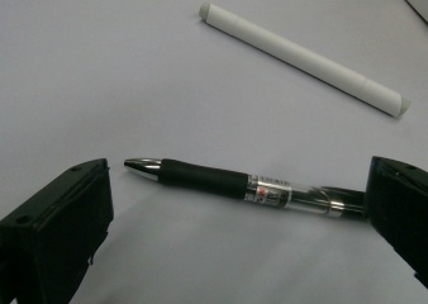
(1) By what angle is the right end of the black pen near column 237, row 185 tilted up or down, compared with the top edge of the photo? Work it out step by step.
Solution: Ends: right column 363, row 210; left column 124, row 162
Result: Down by 11 degrees
